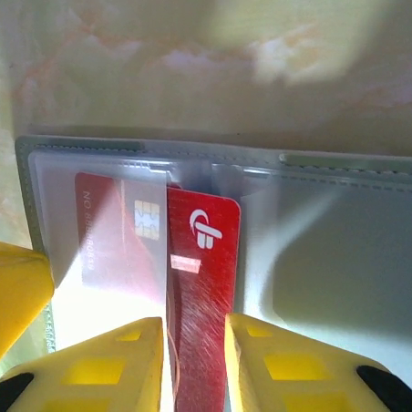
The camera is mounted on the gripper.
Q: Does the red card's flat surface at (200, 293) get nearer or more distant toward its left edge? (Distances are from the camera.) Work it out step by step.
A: Normal (right, down, forward): (-0.42, 0.33, -0.85)
Result: more distant
